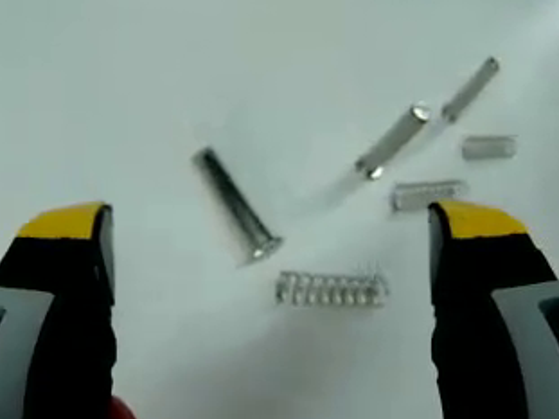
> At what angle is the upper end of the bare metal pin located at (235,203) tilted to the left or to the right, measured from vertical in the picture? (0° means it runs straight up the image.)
left by 33°
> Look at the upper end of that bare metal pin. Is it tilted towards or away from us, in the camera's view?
away
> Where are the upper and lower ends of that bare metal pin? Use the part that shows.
(202,150) and (270,254)
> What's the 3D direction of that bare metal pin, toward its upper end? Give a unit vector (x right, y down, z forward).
(-0.56, -0.81, 0.21)
